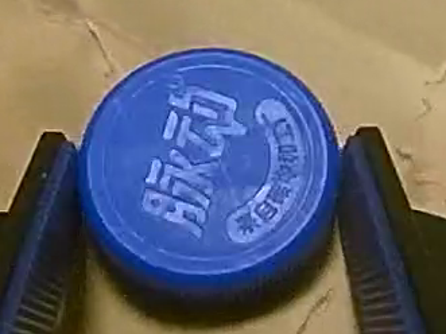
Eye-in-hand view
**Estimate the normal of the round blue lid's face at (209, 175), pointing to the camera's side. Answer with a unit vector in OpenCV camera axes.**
x=-0.02, y=-0.35, z=-0.94

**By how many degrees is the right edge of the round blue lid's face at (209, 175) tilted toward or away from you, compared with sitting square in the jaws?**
2° toward me

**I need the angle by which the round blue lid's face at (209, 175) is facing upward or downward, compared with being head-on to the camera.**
20° upward

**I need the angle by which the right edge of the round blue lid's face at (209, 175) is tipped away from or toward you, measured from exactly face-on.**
2° toward me

